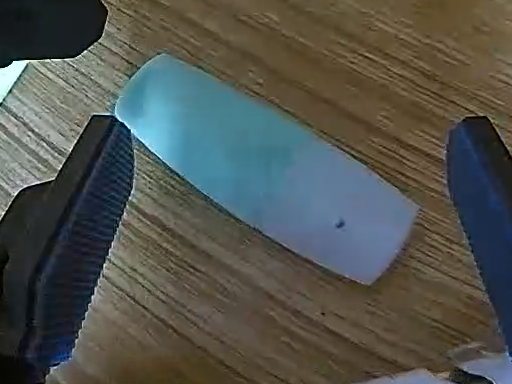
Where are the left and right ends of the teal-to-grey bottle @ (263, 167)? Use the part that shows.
(133, 71) and (398, 256)

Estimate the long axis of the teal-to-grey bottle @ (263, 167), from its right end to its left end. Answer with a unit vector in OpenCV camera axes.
(-0.79, -0.57, 0.21)

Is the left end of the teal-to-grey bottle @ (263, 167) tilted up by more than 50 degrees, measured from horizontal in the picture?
no

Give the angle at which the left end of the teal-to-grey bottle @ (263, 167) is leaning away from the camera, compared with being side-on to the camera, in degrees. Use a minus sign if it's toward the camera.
14

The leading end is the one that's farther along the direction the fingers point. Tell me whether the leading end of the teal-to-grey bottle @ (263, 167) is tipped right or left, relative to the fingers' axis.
left

